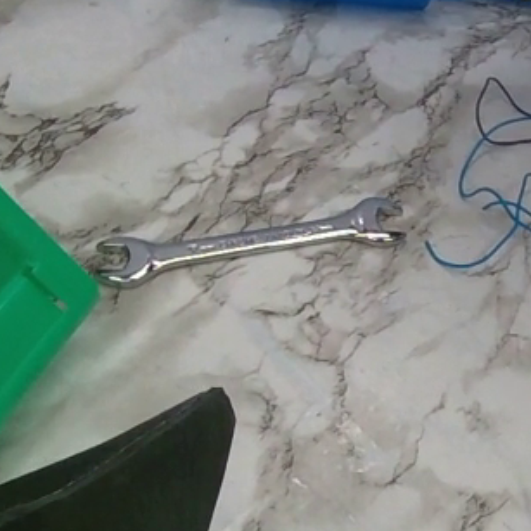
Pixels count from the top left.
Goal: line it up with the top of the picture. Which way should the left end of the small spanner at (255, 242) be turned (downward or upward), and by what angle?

turn it upward by 9 degrees

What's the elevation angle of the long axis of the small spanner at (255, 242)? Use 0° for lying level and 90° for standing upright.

0 degrees

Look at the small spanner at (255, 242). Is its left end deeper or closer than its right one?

closer

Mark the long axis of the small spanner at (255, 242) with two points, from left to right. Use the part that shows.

(94, 269) and (402, 218)

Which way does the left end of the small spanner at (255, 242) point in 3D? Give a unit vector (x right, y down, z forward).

(-0.95, 0.19, -0.25)

